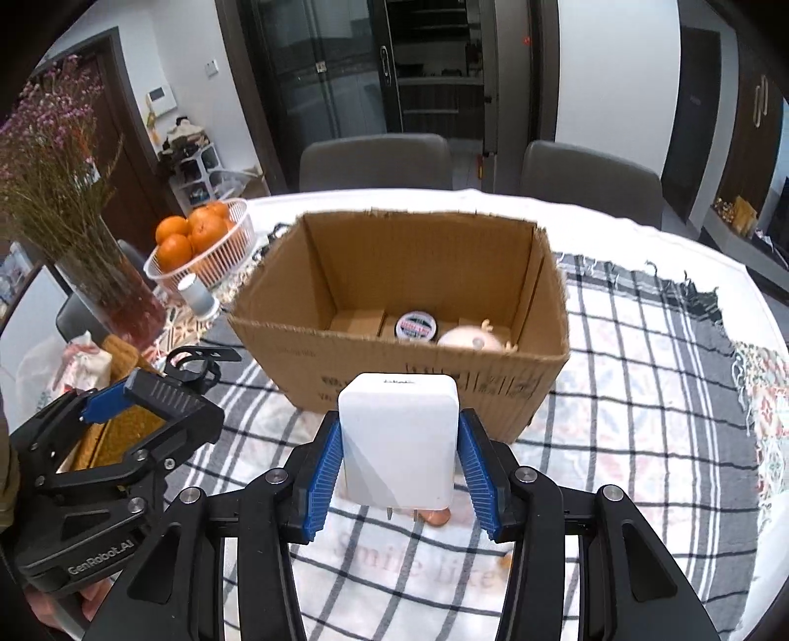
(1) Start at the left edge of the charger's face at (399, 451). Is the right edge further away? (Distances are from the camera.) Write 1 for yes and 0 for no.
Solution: 0
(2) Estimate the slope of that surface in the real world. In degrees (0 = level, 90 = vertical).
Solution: 42 deg.
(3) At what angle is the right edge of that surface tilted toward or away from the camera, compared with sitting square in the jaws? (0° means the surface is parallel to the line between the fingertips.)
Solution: Toward the camera by 8 deg.
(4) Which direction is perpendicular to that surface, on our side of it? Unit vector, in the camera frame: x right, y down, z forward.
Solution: (-0.16, 0.03, -0.99)
